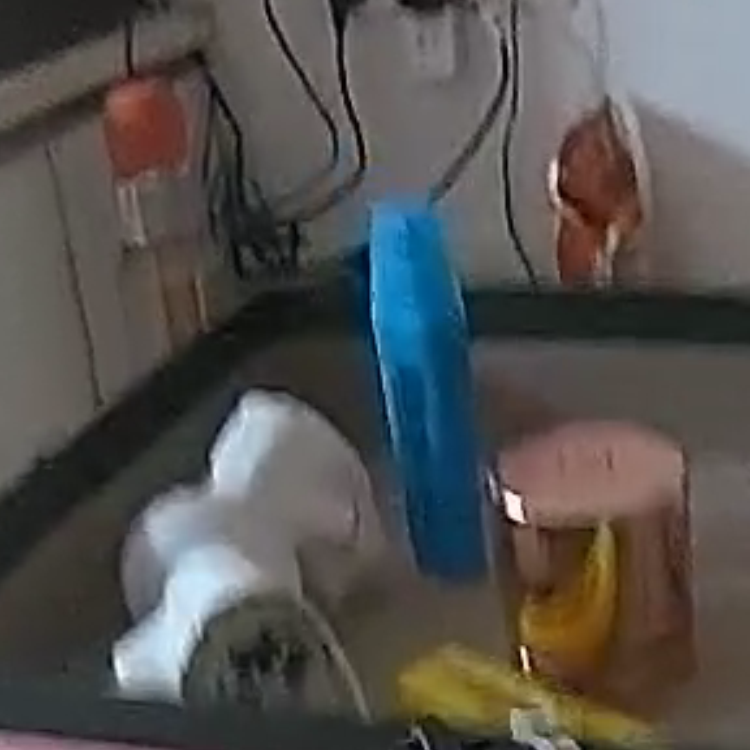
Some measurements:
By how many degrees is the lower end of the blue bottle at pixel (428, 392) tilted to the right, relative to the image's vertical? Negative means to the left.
9

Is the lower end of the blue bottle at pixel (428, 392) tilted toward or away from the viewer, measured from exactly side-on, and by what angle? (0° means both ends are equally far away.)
23 degrees away from the viewer

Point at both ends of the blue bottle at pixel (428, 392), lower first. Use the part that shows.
(458, 583) and (400, 202)

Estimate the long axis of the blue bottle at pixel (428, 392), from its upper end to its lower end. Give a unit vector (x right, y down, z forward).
(0.16, 0.92, 0.37)

